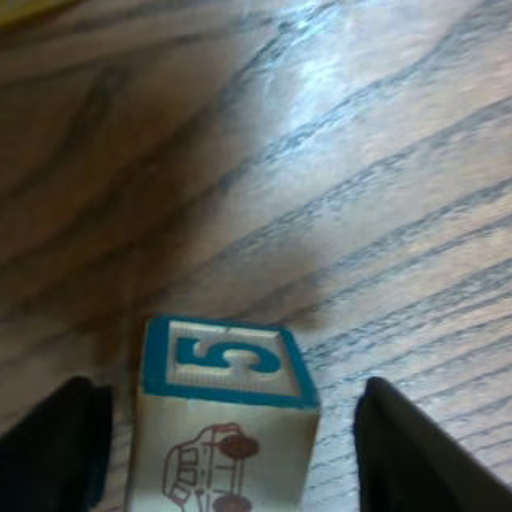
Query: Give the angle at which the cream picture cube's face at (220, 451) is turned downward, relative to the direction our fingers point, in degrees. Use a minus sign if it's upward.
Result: -18
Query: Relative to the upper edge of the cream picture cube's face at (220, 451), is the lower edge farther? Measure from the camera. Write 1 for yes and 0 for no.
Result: 1
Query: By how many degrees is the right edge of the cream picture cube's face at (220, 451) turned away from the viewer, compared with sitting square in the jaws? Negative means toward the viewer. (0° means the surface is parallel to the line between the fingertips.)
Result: 4
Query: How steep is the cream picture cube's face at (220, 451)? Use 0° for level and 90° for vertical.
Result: 7°
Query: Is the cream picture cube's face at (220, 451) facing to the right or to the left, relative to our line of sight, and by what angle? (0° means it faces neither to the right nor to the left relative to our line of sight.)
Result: 5° to the right
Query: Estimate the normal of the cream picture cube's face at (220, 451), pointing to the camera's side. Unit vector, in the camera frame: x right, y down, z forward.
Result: (0.14, 0.20, -0.97)
